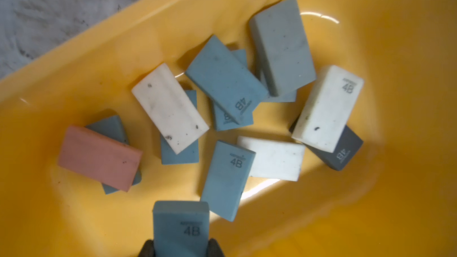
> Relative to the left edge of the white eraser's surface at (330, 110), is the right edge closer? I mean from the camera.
No.
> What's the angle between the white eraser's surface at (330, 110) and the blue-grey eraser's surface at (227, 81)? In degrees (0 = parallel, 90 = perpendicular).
2 degrees.
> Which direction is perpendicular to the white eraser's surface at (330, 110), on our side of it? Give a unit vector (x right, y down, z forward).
[0.29, 0.09, -0.95]
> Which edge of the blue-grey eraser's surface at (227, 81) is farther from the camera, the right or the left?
Right.
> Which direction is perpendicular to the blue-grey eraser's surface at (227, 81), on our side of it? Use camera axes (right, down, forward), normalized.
[0.32, 0.08, -0.94]
